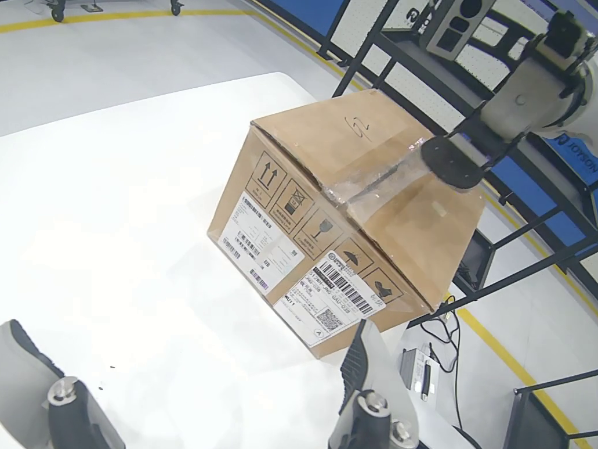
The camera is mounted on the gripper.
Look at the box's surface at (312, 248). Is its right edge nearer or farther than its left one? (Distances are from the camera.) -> Nearer
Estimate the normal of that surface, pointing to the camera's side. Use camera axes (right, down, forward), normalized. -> (-0.49, 0.29, -0.82)
